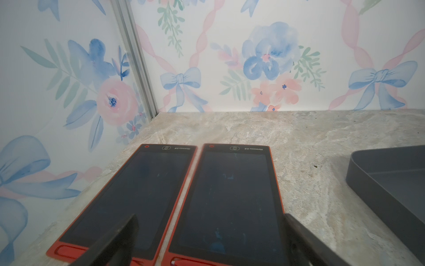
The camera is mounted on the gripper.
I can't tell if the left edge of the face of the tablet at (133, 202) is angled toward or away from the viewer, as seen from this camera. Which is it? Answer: away
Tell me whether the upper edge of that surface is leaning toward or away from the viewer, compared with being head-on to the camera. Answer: away
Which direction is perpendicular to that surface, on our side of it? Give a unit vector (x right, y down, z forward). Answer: [-0.09, -0.85, -0.52]
